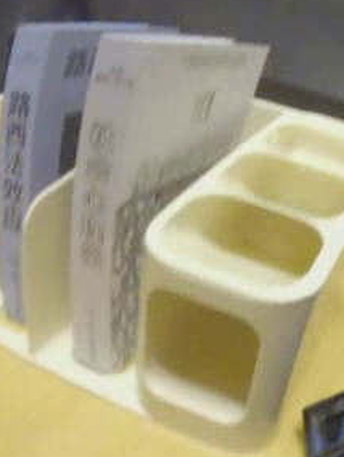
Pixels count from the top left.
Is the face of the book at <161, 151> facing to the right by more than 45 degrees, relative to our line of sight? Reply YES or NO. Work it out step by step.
Normal (right, down, forward): [0.85, 0.32, -0.41]
Result: YES
